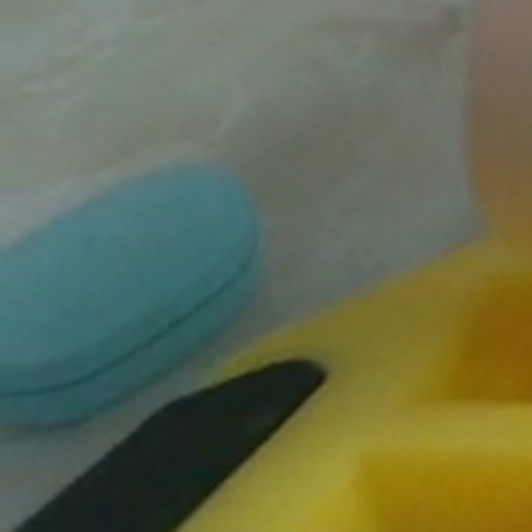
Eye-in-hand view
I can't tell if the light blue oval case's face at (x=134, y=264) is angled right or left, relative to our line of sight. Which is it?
left

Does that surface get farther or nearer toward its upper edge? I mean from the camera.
farther

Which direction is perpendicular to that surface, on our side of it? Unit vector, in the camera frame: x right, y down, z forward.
[-0.14, -0.64, -0.75]

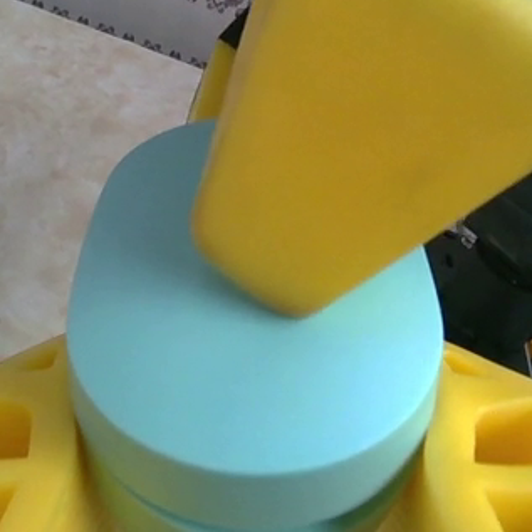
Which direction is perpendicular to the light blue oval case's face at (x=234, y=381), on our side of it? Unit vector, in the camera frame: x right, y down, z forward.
[0.10, -0.64, -0.76]

